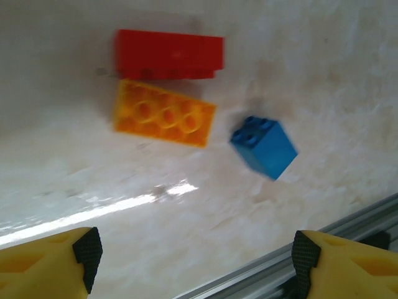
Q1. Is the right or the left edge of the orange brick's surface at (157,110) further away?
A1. Right.

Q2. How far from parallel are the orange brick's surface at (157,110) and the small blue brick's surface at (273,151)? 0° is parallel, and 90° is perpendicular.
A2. 2°.

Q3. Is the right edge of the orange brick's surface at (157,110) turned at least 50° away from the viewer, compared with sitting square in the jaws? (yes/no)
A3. No.

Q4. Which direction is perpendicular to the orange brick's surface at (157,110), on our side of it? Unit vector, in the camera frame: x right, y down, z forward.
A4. (0.45, 0.24, -0.86)

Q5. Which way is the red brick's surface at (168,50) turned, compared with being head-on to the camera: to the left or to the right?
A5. Right.

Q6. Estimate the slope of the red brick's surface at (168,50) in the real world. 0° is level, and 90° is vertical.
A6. 1°.

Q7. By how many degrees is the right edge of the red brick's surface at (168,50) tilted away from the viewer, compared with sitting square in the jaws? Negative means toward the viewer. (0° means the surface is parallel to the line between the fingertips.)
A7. 25

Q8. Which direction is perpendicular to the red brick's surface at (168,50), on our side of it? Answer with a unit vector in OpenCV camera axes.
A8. (0.43, 0.23, -0.88)

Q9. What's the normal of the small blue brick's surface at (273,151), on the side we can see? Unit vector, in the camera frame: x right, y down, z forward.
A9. (0.43, 0.21, -0.88)

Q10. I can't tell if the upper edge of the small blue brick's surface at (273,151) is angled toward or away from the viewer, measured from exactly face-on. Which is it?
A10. Toward.

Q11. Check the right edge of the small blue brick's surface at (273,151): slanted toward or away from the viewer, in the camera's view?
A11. Away.

